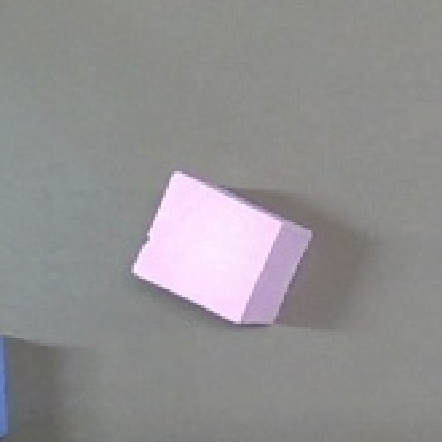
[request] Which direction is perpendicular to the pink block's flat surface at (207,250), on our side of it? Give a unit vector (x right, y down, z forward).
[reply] [-0.41, -0.06, -0.91]
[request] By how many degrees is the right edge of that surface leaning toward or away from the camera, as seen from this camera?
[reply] 25 degrees toward the camera
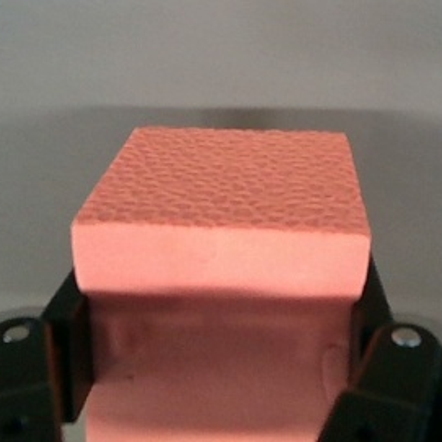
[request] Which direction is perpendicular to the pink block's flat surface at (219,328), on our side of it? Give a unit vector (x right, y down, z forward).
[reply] [-0.05, 0.52, -0.85]
